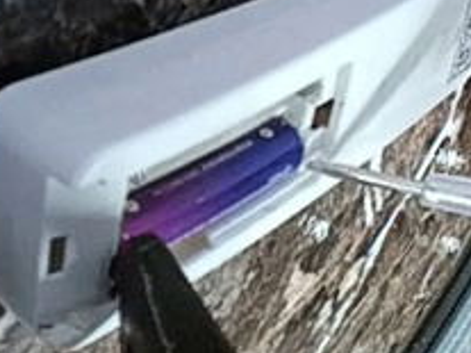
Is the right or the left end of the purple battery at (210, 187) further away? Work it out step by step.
Ends: right (300, 138); left (117, 231)
Axis, left to right (right, down, forward): x=0.66, y=-0.34, z=0.67
Result: The right end
